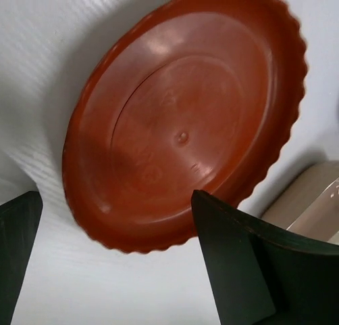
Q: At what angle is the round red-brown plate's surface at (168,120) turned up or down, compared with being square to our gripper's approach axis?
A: 17° up
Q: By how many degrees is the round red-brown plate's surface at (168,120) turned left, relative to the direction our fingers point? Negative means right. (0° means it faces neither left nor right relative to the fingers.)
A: -26
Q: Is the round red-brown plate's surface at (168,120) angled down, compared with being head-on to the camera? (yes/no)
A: yes
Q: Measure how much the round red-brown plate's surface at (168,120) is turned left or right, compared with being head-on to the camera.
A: 36° right
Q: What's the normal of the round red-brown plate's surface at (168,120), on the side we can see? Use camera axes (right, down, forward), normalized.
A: (0.54, 0.49, -0.68)
